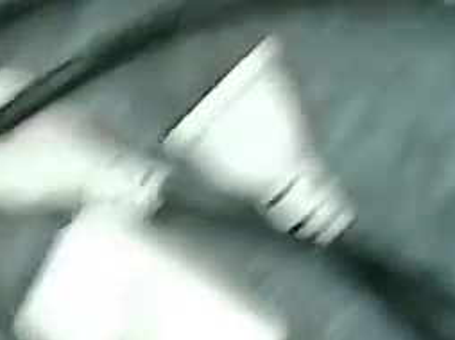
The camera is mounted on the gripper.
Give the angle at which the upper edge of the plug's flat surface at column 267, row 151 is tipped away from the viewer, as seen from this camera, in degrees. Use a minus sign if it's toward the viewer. 1
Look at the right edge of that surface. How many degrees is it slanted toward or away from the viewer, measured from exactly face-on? toward by 6°
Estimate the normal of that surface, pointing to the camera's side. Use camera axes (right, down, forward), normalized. x=-0.15, y=0.01, z=-0.99
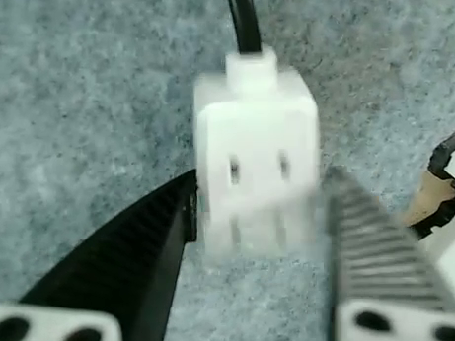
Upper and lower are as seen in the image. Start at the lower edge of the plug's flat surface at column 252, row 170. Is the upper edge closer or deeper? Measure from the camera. closer
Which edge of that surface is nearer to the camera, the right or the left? left
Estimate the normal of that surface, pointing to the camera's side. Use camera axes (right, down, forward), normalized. x=0.08, y=0.41, z=-0.91
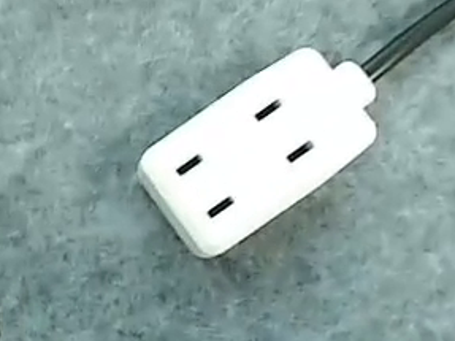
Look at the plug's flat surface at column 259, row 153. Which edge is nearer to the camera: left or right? left
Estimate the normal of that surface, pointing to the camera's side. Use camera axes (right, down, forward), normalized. x=0.12, y=-0.15, z=-0.98
